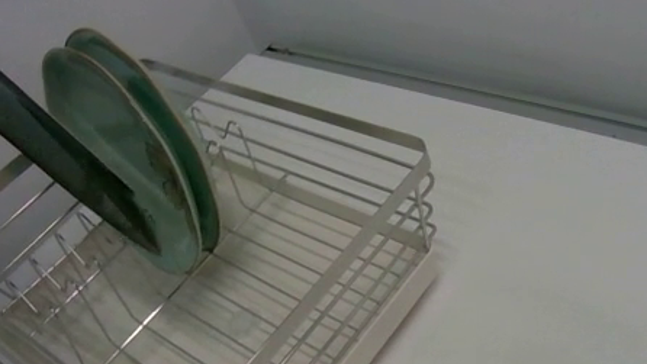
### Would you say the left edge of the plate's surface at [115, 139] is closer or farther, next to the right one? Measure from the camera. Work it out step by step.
Normal (right, down, forward): [-0.63, 0.25, -0.73]
Result: Farther.

